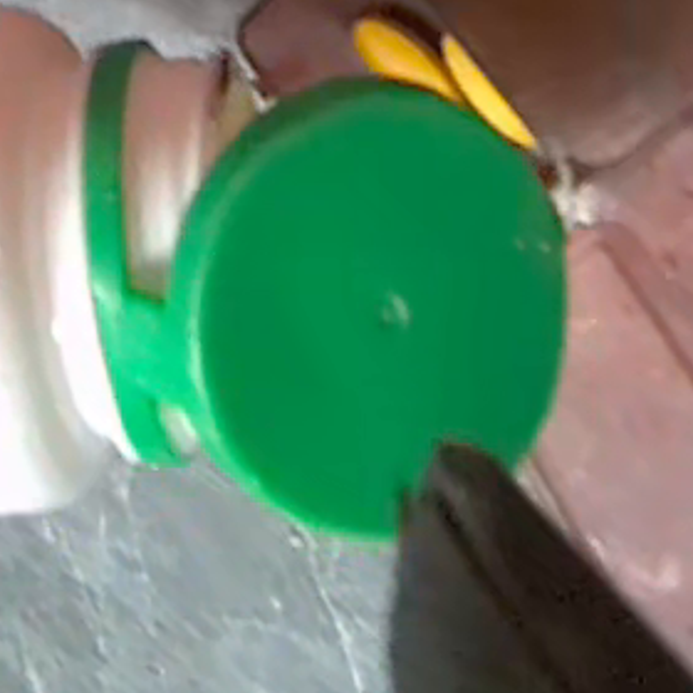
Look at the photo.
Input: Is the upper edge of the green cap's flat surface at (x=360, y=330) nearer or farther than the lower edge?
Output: Nearer
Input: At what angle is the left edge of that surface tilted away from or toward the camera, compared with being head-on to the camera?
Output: 25° toward the camera
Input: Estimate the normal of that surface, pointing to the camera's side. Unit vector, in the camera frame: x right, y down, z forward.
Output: [0.40, 0.29, -0.87]
